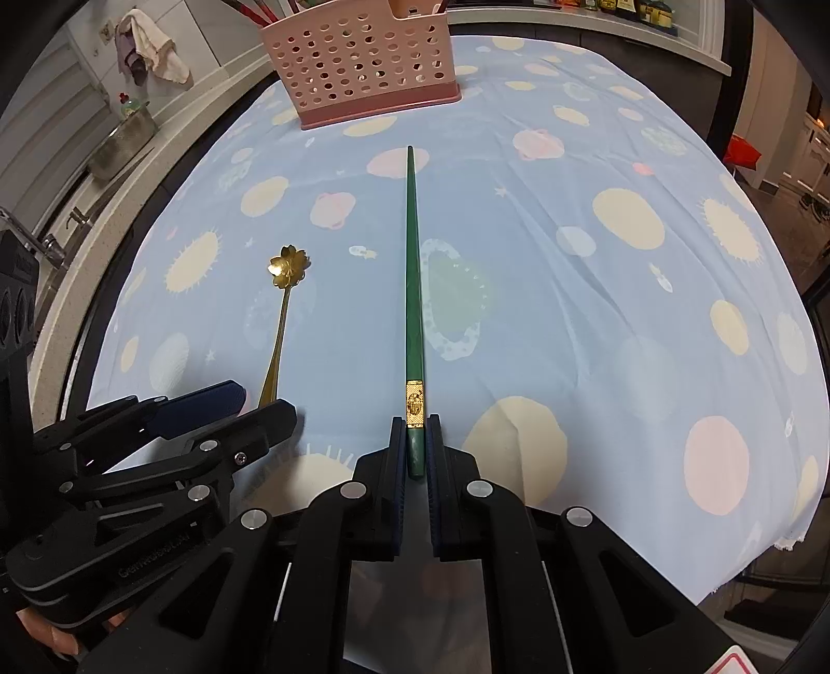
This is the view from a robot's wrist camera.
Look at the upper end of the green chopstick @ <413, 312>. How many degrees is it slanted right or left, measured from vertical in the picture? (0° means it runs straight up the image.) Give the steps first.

Ends: upper <410, 146>; lower <417, 479>
Result: 1 degree left

